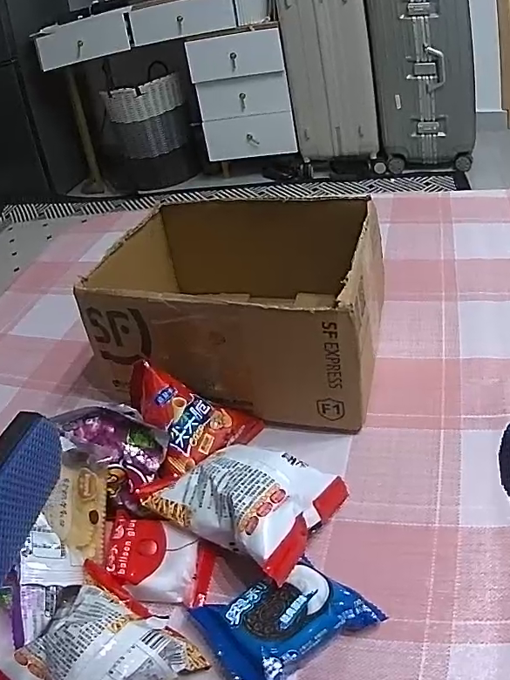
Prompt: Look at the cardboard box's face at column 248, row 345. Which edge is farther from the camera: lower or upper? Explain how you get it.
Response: Normal (right, down, forward): x=-0.32, y=0.60, z=-0.73
Result: Lower

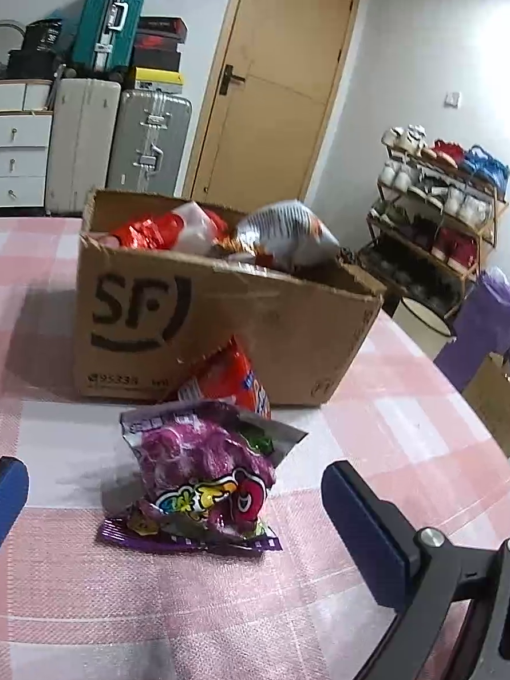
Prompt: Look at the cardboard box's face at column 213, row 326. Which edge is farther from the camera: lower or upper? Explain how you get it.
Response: Normal (right, down, forward): x=0.32, y=0.60, z=-0.73
Result: Lower

